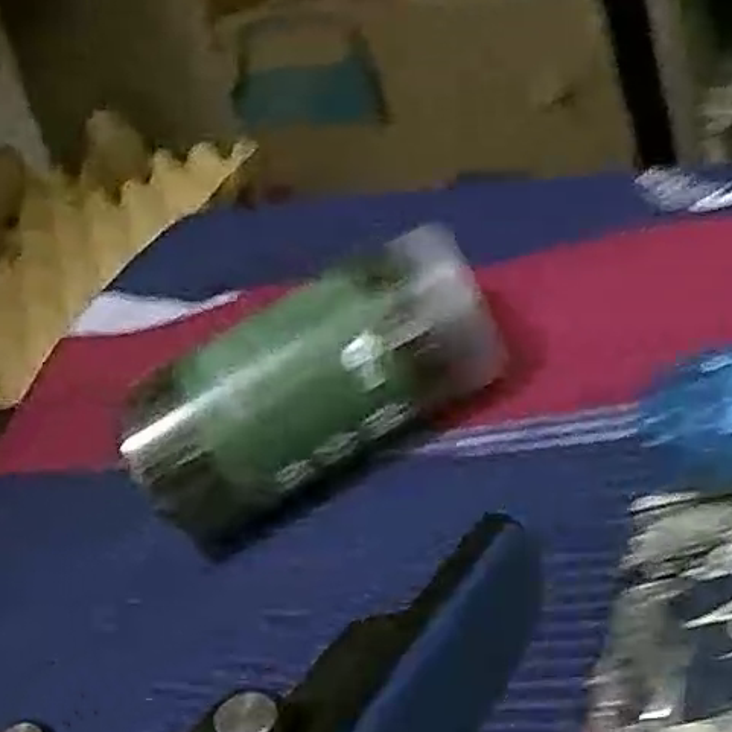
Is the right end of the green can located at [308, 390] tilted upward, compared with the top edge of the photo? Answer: Yes.
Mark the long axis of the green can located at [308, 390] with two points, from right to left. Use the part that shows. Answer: [483, 289] and [139, 495]
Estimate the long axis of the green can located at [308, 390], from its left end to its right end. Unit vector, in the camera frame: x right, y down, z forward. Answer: [0.87, -0.49, 0.04]
